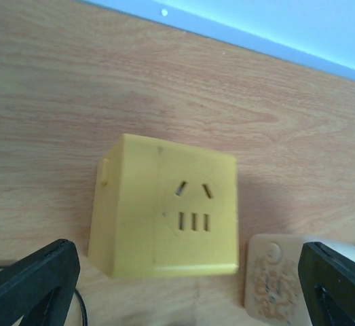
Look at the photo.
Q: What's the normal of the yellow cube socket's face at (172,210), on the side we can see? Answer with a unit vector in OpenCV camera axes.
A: (0.43, -0.20, -0.88)
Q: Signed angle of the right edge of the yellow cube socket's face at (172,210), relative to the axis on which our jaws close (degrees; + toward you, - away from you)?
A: -28
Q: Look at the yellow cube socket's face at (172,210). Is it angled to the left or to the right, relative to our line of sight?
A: Right.
